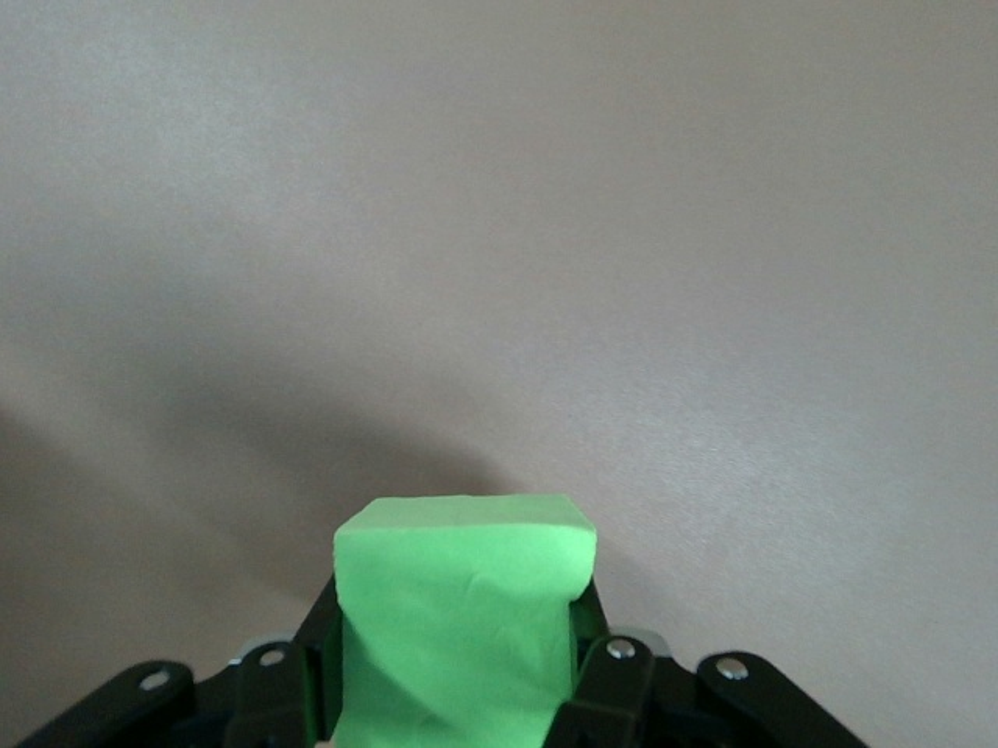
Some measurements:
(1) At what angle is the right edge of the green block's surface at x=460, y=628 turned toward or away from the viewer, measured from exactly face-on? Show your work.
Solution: Normal (right, down, forward): x=0.00, y=0.02, z=-1.00
Result: Toward the viewer by 4 degrees.
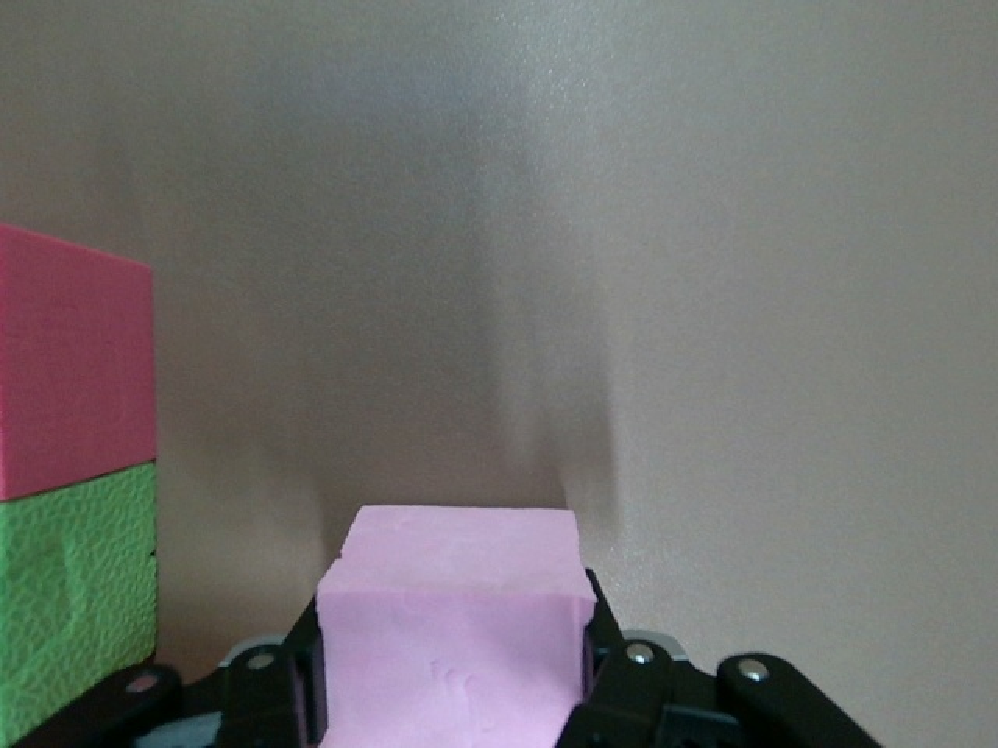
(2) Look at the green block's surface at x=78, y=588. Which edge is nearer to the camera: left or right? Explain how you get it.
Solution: Normal (right, down, forward): x=1.00, y=0.01, z=0.02
Result: The left edge.
